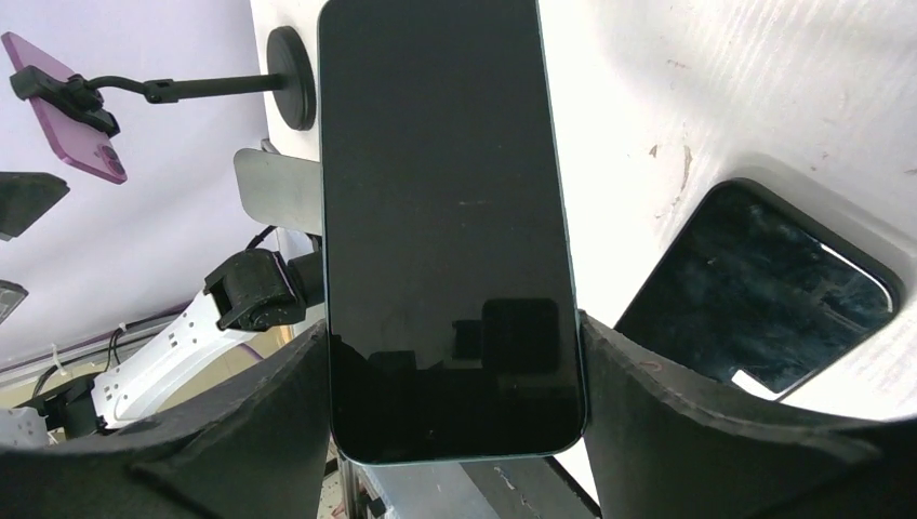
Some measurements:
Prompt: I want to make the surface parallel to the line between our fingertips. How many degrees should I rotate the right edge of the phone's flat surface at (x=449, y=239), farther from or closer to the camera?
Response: turn it 2° farther from the camera

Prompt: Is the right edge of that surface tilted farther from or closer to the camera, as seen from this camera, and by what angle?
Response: 3° closer to the camera

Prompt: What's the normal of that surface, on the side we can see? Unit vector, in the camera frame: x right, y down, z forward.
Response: [-0.04, -0.09, -1.00]

